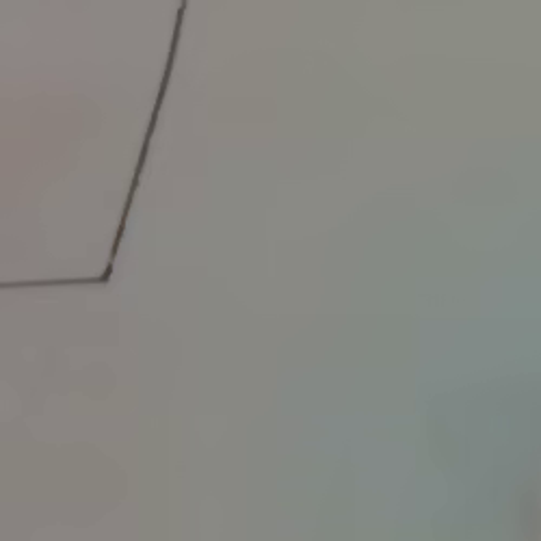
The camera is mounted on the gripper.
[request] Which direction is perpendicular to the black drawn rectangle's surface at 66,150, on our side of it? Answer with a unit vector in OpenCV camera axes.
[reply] [-0.17, -0.75, -0.63]
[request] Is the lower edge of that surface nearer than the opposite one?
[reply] Yes
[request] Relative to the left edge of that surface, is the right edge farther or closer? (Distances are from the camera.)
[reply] Closer
